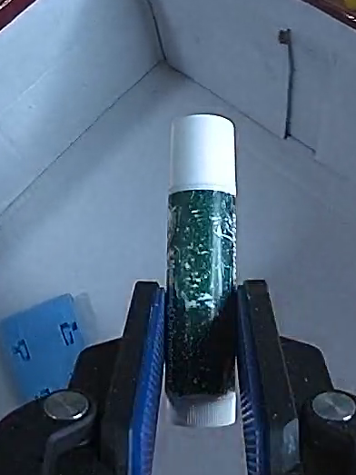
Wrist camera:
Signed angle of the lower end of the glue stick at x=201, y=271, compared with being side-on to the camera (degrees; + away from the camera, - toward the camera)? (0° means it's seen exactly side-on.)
-9
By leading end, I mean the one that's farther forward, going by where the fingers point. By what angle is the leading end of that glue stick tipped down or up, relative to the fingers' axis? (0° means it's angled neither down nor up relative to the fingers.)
54° up
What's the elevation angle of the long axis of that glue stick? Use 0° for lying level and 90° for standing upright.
10°
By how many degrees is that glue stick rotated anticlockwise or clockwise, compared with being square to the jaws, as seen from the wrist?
1° clockwise
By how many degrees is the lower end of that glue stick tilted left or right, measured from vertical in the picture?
1° left
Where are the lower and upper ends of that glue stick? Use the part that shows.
x=197, y=426 and x=204, y=114
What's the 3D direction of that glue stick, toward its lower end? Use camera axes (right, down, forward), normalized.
x=-0.03, y=0.98, z=-0.21
